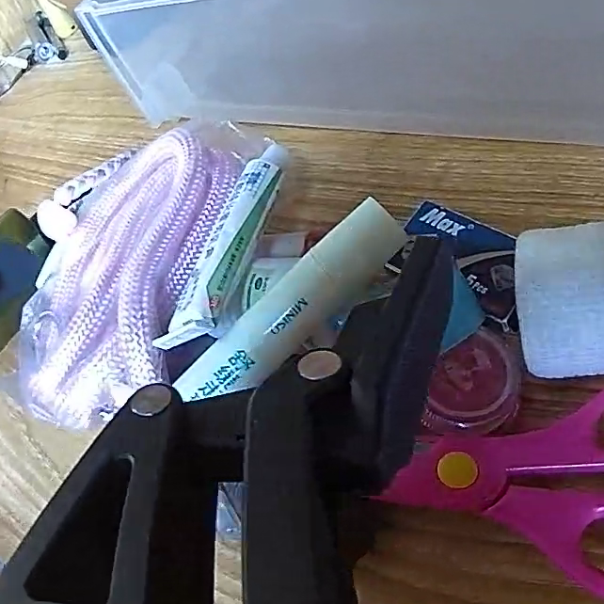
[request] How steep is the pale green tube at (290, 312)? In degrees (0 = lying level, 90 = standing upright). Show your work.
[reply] Ends: right (395, 218); left (189, 405)
Axis, left to right (right, down, forward): (0.74, -0.67, -0.06)
Up: (-0.45, -0.46, -0.76)
Result: 1°.
